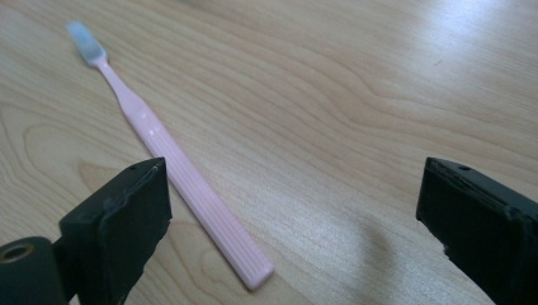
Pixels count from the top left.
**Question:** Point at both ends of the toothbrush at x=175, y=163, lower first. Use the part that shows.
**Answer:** x=264, y=282 and x=71, y=22

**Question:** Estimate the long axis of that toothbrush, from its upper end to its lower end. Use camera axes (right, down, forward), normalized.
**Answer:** (0.64, 0.66, -0.39)

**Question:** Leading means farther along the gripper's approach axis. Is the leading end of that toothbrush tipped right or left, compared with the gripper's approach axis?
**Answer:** Left.

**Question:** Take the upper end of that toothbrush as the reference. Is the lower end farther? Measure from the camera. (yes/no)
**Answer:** No.

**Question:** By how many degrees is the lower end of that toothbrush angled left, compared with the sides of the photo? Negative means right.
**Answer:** -37

